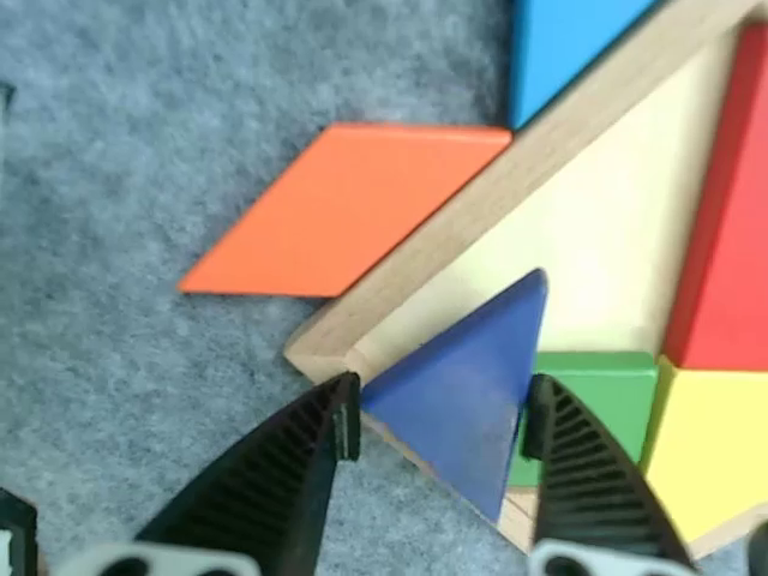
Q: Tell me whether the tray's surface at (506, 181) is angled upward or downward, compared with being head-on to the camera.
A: downward
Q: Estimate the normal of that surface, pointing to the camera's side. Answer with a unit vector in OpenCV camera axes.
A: (-0.03, 0.44, -0.90)
